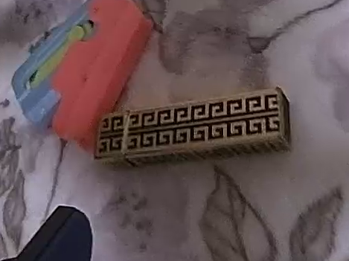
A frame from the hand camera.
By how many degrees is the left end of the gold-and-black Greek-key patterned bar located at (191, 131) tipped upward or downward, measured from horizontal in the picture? 6° down.
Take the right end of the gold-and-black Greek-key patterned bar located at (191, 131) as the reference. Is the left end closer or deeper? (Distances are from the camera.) Deeper.
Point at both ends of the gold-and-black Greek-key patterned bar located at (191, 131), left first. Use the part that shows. (93, 141) and (290, 119)
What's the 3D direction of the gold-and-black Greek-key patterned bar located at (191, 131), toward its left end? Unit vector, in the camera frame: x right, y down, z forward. [-0.90, 0.10, 0.42]
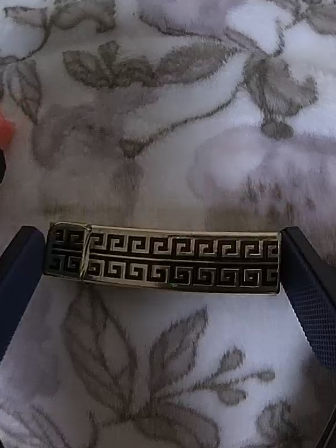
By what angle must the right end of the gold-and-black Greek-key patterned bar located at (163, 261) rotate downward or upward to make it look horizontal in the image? Turn it 5° up.
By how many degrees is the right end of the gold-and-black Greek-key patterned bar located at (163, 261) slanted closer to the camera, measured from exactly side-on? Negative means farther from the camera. 10
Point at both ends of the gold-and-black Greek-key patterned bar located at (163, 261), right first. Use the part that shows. (280, 267) and (46, 245)
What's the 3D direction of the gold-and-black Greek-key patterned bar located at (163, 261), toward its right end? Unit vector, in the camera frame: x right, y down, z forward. [0.99, 0.07, -0.15]
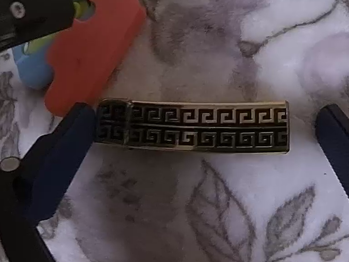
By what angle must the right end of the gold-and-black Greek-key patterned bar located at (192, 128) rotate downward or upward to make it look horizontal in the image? Turn it 1° up.
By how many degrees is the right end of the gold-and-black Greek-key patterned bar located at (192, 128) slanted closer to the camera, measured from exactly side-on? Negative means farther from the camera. 11
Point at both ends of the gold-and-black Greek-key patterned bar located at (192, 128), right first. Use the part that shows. (289, 125) and (95, 123)
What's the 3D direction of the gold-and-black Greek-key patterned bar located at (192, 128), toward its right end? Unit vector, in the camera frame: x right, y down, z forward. [0.97, 0.02, -0.23]
